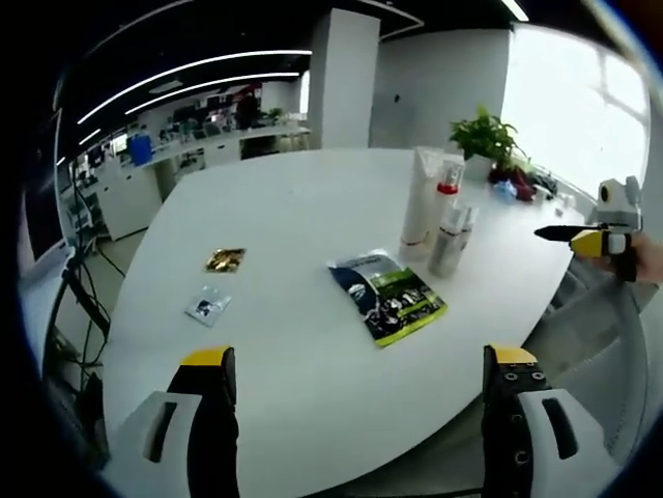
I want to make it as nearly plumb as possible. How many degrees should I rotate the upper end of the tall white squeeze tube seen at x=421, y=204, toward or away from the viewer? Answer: turn it toward the viewer by 1°
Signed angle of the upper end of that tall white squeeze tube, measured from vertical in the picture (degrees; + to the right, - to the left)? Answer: 9
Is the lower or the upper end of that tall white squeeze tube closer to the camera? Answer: upper
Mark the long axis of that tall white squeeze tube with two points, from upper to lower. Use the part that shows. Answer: x=428, y=147 and x=410, y=261
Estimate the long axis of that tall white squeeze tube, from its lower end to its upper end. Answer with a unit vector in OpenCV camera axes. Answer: (-0.05, -0.82, -0.56)
